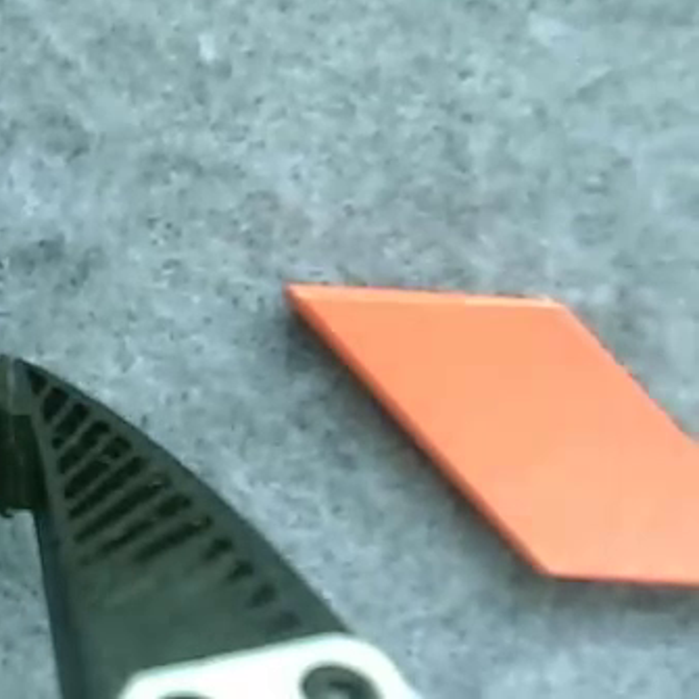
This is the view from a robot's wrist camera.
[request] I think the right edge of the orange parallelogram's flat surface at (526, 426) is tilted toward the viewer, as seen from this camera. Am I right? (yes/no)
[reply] no
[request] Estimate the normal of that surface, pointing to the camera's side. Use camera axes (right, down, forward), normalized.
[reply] (0.29, 0.05, -0.96)
